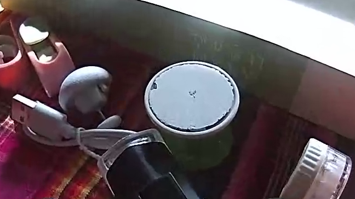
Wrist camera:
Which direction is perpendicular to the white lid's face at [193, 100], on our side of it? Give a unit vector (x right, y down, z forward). [-0.02, -0.61, -0.79]
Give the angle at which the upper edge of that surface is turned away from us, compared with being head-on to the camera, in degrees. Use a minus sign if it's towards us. 37
